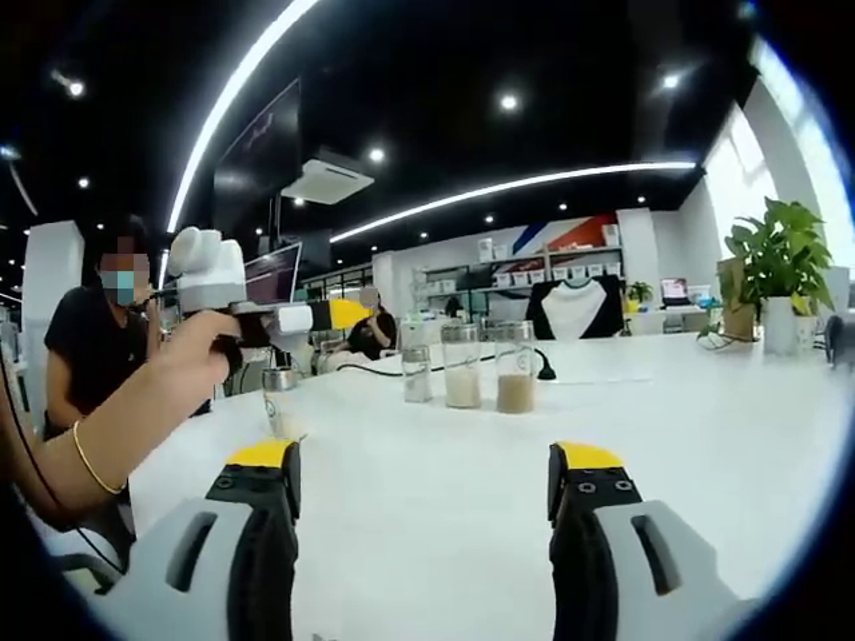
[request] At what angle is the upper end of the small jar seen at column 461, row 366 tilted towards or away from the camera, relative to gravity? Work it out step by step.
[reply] Ends: upper column 460, row 324; lower column 462, row 408
Axis, lower to upper (right, down, forward): [-0.04, -1.00, -0.03]
Up: [-0.07, -1.00, -0.04]
Result: Away from the camera by 1 degree.
